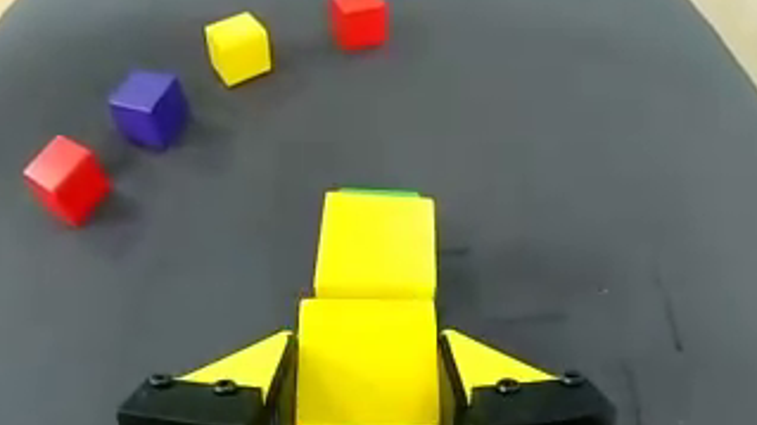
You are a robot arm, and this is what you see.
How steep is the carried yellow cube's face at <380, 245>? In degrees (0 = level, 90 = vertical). 1°
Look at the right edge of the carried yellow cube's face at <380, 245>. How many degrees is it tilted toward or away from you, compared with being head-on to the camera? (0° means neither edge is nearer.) 2° away
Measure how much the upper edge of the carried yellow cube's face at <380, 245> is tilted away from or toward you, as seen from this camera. 31° away
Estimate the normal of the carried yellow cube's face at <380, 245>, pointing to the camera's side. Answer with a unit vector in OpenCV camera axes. x=0.03, y=-0.57, z=-0.82
